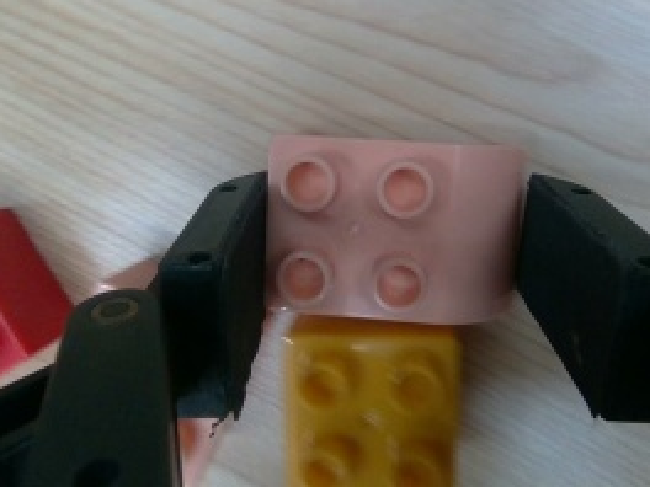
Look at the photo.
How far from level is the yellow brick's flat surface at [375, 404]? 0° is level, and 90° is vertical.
7°
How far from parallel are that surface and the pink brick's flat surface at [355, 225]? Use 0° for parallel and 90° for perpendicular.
7°
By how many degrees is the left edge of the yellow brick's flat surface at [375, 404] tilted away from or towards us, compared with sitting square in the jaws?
3° away
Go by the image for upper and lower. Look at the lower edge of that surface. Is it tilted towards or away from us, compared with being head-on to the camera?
away
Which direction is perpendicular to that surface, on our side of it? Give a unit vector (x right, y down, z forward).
[-0.08, 0.09, -0.99]
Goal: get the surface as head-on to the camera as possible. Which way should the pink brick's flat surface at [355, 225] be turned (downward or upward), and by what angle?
turn it 9° up
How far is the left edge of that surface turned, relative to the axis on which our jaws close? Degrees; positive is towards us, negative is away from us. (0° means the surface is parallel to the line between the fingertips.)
-7
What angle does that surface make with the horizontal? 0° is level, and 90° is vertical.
2°
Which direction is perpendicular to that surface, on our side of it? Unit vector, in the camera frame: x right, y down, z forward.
[-0.15, 0.18, -0.97]
